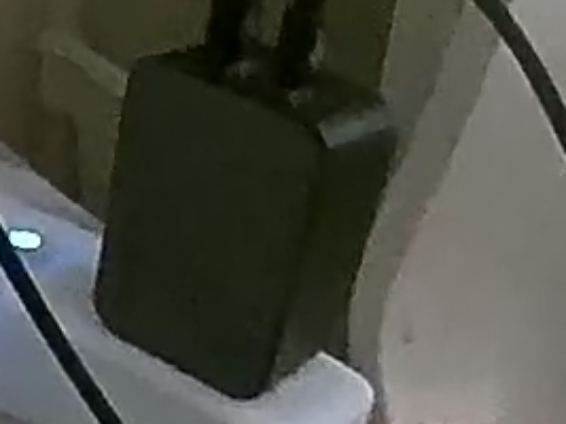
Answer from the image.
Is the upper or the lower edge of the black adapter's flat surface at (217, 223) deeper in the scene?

lower

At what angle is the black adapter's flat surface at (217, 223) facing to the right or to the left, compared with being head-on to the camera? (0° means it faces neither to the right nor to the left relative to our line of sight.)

28 degrees left

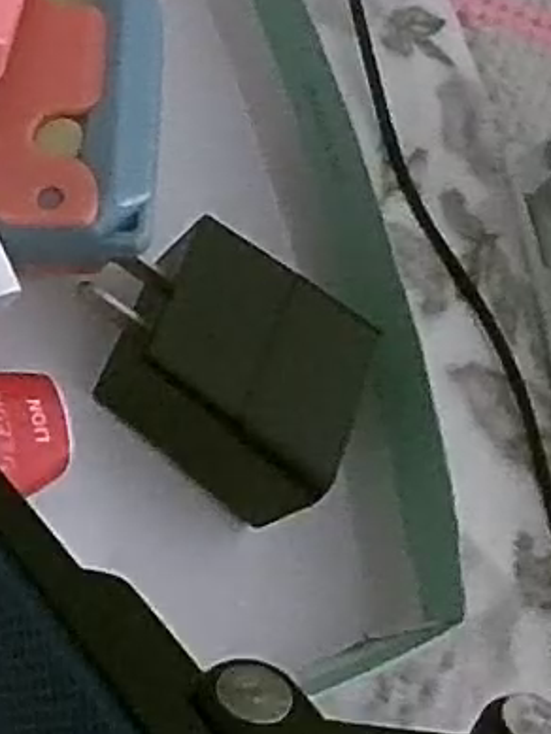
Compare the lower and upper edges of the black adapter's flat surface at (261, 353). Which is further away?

upper

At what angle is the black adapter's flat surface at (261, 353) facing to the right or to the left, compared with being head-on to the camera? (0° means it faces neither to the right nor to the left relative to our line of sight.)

31 degrees right

